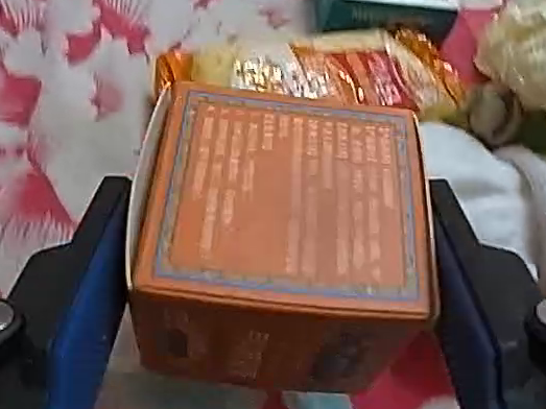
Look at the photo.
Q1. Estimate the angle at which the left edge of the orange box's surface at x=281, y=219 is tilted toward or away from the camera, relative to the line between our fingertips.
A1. 5 degrees toward

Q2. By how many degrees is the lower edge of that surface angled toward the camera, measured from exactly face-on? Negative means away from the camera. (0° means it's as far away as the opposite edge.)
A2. 27

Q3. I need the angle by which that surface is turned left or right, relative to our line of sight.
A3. 6 degrees right

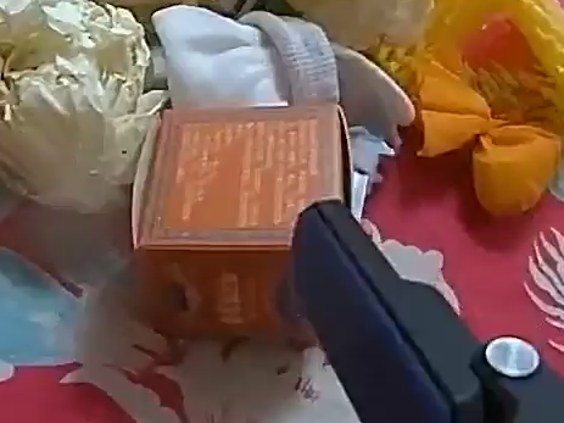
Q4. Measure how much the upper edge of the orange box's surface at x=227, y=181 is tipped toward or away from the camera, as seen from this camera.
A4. 36 degrees away

